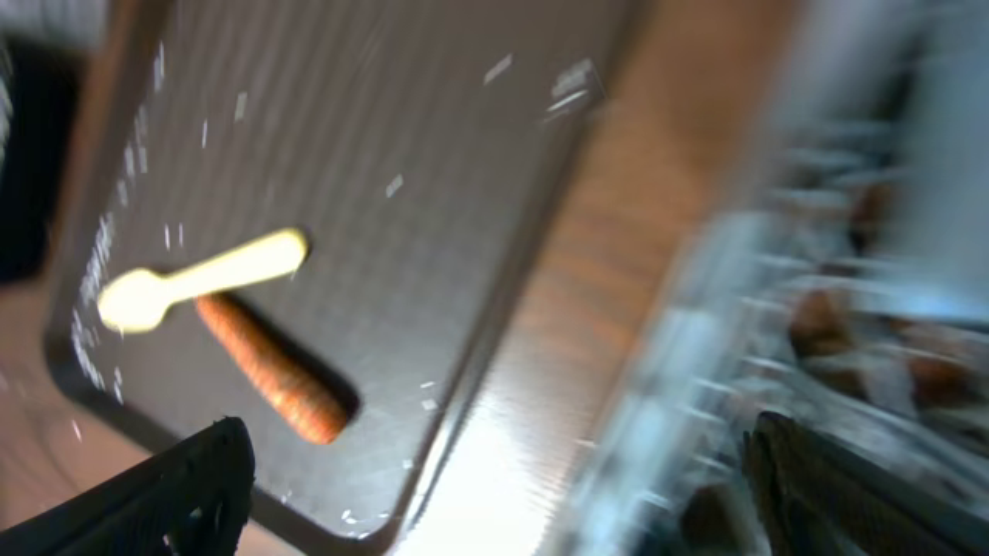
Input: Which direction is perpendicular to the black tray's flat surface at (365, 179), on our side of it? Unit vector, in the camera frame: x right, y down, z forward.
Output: [-0.23, 0.05, -0.97]
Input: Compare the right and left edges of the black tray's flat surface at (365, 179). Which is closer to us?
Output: Right.
